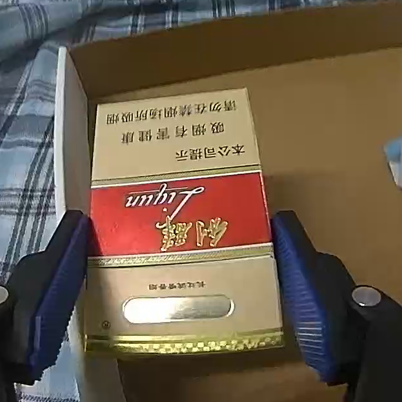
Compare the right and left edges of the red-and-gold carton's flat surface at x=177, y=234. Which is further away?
left
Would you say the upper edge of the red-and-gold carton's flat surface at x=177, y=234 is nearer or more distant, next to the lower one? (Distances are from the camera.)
more distant
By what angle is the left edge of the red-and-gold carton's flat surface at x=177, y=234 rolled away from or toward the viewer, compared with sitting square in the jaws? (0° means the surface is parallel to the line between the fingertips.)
away by 9 deg
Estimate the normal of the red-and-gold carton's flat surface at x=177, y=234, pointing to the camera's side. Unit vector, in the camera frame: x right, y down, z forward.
(-0.09, -0.37, -0.92)
